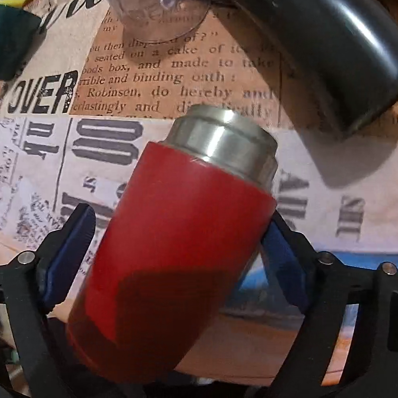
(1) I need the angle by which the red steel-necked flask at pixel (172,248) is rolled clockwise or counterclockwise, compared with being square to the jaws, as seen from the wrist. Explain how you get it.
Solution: Ends: upper (236,112); lower (98,374)
Axis, lower to upper (right, down, forward): [0.43, -0.90, -0.05]
Fingers: [-0.10, -0.46, 0.88]
Result: 27° clockwise
